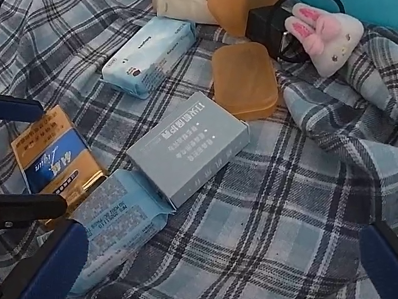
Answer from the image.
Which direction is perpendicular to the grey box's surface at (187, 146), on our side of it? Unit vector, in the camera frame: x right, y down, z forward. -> x=-0.19, y=-0.50, z=-0.85
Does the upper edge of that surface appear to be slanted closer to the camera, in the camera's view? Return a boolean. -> false
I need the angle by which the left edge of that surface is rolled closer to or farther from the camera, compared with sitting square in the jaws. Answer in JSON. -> {"direction": "farther", "degrees": 8}
